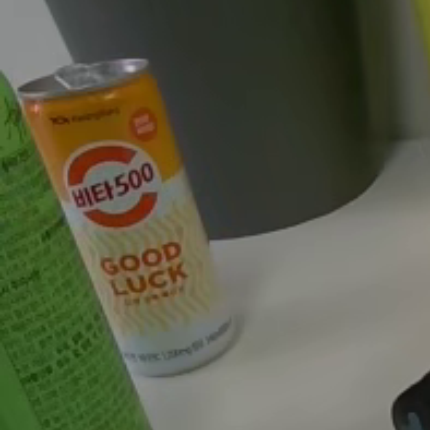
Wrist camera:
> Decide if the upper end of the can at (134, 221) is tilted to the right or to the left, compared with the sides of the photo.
left
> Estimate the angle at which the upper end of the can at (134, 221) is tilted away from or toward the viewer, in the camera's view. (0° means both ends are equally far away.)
19° toward
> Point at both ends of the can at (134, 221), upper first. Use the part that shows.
(85, 62) and (180, 371)
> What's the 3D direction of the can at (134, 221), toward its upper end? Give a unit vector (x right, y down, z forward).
x=-0.22, y=-0.92, z=-0.32
